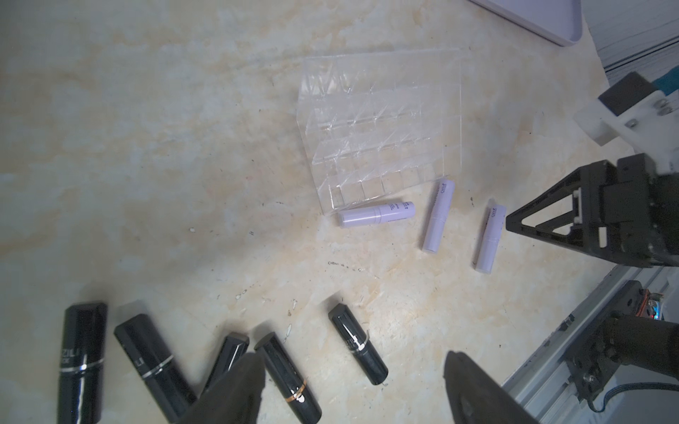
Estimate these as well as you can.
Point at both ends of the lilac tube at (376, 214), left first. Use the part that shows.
(339, 220) and (415, 208)

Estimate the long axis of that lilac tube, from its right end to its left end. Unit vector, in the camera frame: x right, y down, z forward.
x=-0.96, y=0.13, z=-0.23

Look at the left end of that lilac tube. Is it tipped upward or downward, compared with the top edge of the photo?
downward

